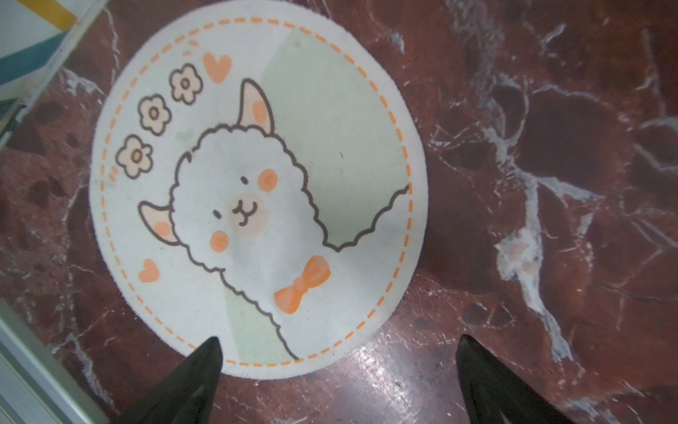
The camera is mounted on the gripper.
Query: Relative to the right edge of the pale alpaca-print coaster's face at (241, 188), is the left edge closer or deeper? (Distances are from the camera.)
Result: deeper
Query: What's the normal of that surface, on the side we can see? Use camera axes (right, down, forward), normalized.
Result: x=-0.10, y=0.14, z=-0.99
